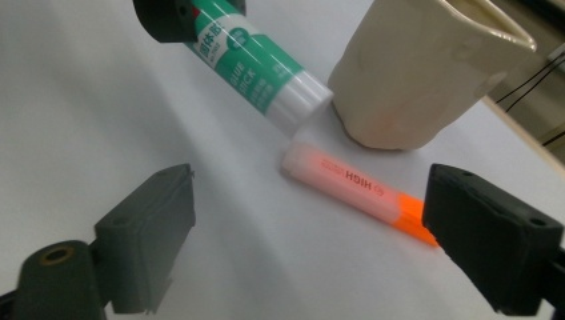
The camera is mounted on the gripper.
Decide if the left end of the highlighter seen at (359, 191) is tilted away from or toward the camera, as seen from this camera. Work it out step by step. Ends: left (286, 152); right (443, 236)
Axis, right to left (right, down, forward): [-0.88, -0.47, -0.10]
Result: Toward.
